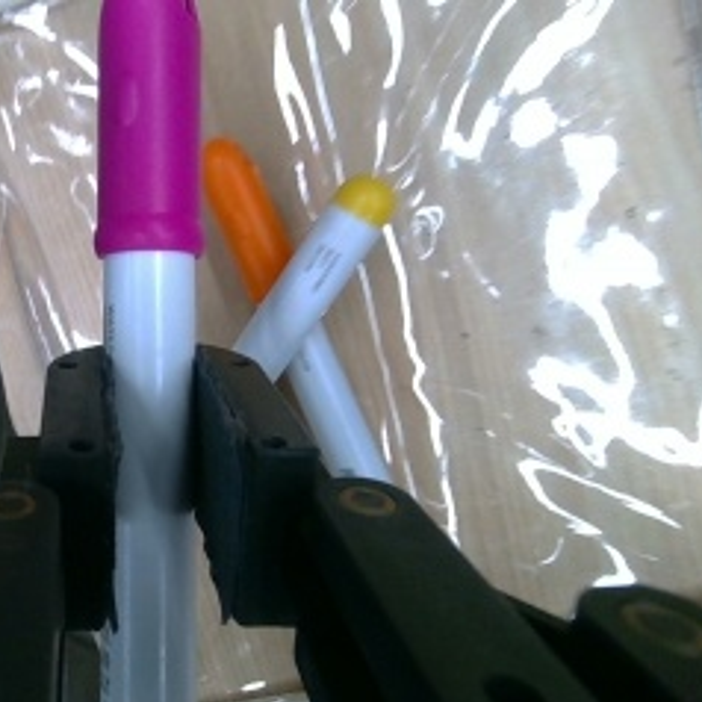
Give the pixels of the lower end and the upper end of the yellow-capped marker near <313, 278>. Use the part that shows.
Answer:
<253, 369> and <378, 179>
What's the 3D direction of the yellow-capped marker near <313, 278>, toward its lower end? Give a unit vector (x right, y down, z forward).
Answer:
[-0.54, 0.80, 0.25]
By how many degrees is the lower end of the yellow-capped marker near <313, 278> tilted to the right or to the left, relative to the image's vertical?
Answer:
left by 33 degrees
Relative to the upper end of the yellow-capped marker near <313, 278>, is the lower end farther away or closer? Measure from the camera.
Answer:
farther away
